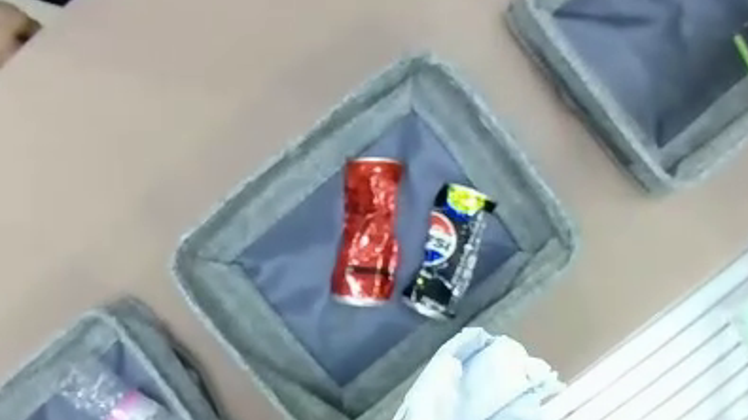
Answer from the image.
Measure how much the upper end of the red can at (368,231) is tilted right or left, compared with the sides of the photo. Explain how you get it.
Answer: Ends: upper (372,156); lower (363,306)
Result: 4° right.
